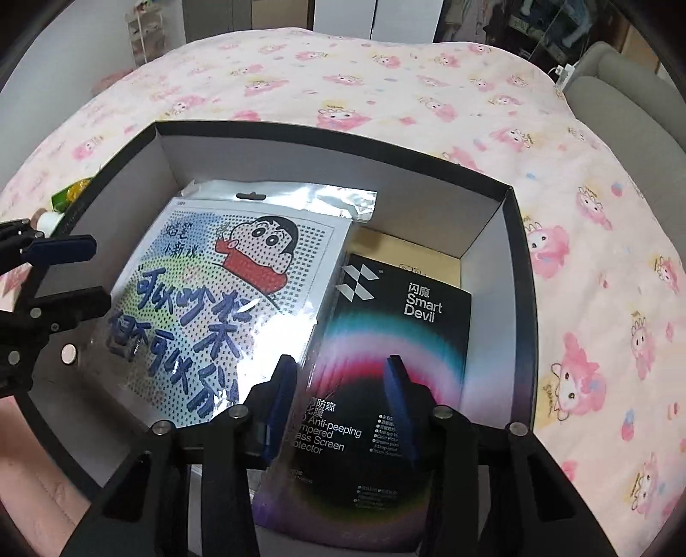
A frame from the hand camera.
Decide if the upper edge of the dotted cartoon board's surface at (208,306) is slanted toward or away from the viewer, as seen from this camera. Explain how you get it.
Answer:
Normal (right, down, forward): (-0.01, -0.50, -0.87)
Result: away from the viewer
